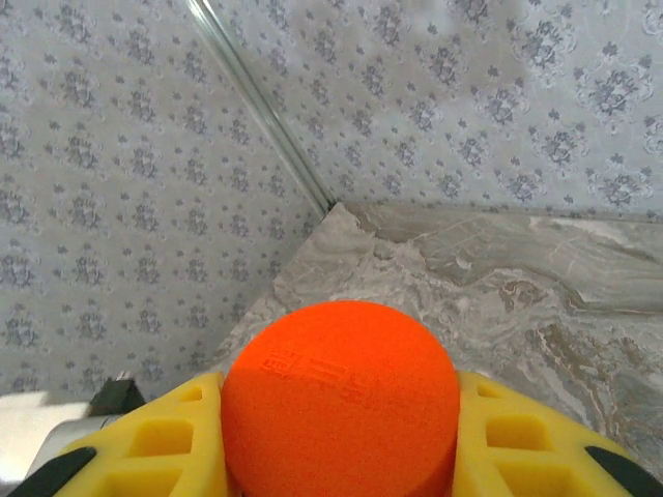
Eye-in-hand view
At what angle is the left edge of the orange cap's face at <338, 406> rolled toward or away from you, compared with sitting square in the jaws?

2 degrees away.

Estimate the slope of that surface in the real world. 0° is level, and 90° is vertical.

24 degrees.

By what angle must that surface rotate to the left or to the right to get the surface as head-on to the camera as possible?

Turn it 3 degrees right.

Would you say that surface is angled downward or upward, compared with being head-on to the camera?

Up.

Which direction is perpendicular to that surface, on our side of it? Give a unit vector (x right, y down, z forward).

[-0.06, -0.74, -0.67]

